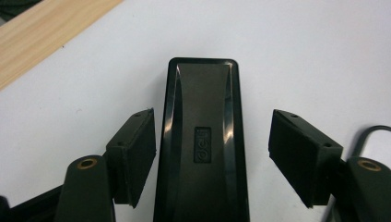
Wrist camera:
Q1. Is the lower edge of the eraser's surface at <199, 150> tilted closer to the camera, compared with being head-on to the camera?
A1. yes

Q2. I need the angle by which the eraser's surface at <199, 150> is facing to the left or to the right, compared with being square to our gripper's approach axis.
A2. 0 degrees

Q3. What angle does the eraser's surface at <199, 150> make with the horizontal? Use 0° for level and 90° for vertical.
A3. 1 degree

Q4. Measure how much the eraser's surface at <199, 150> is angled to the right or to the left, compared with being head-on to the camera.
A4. 1 degree right

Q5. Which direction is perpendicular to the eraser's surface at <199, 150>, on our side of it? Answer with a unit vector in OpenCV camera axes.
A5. x=0.00, y=-0.39, z=-0.92

